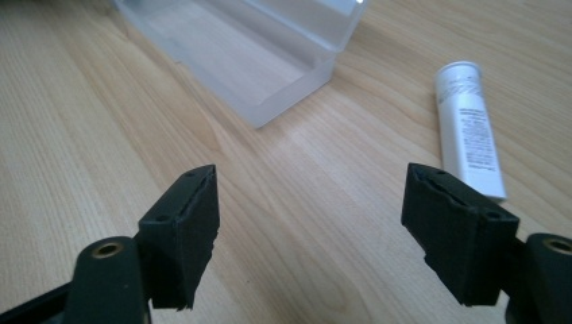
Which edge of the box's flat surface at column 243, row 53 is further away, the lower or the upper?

The upper edge.

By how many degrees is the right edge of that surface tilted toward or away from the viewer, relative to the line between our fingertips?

Toward the viewer by 1 deg.

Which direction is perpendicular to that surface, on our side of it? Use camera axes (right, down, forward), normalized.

[-0.01, -0.56, -0.83]

